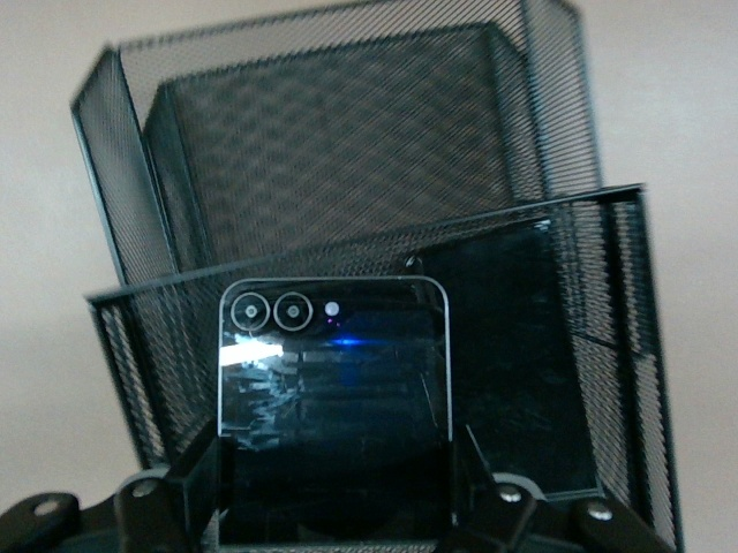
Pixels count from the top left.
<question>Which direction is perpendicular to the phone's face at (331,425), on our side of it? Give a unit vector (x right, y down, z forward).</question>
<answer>x=0.04, y=-0.14, z=-0.99</answer>
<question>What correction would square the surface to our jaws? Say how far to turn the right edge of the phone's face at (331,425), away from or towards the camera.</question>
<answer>Turn it towards the camera by 2°</answer>
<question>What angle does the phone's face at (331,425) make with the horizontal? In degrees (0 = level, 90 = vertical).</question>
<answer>15°</answer>
